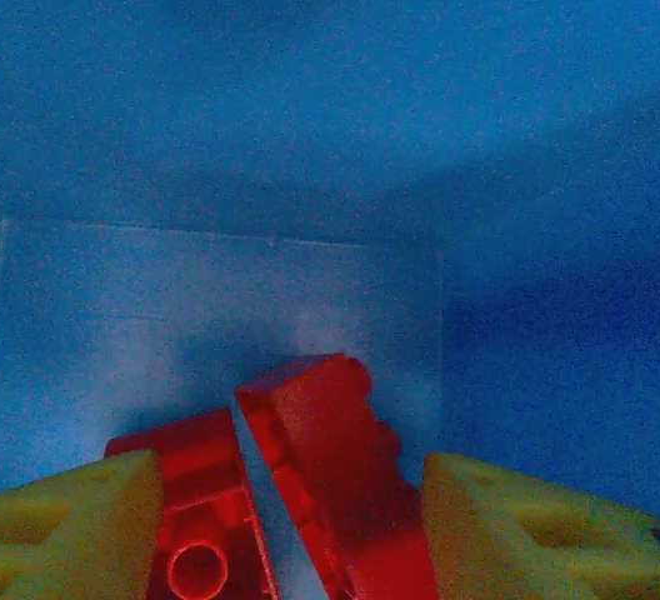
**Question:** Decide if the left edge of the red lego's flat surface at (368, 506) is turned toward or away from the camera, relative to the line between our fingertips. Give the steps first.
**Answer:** Normal (right, down, forward): (0.26, -0.22, -0.94)
Line between the fingertips: (1.00, 0.00, 0.07)
Result: Toward the camera.

